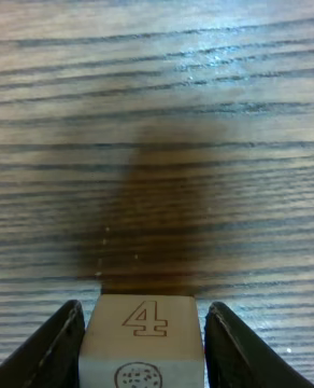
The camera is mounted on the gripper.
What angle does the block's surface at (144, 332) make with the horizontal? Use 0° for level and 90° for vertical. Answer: 87 degrees
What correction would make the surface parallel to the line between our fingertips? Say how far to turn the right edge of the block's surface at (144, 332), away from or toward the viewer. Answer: Turn it toward the viewer by 1 degree
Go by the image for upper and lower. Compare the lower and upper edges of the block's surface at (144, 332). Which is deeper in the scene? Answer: The upper edge
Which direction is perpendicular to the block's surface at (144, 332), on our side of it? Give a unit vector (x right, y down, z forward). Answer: [0.02, -0.97, -0.24]
